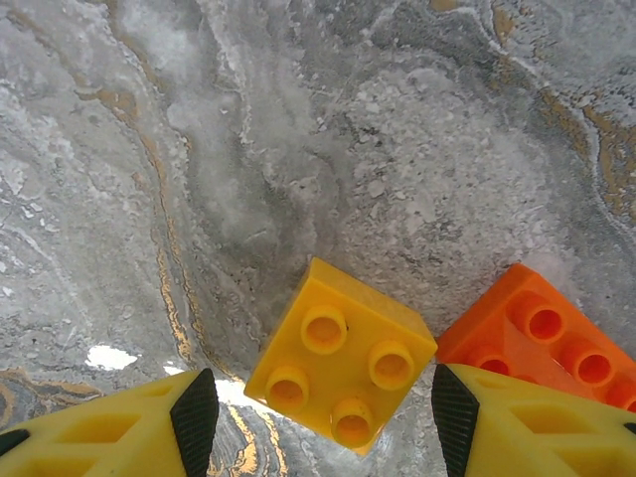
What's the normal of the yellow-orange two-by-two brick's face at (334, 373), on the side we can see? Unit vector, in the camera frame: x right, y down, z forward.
x=-0.02, y=0.17, z=-0.99
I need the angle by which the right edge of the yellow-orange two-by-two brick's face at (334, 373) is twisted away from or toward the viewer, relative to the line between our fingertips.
toward the viewer by 1°
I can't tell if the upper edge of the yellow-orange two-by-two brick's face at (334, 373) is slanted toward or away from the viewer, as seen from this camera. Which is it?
toward the viewer
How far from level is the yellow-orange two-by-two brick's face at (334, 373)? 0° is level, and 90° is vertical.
2°
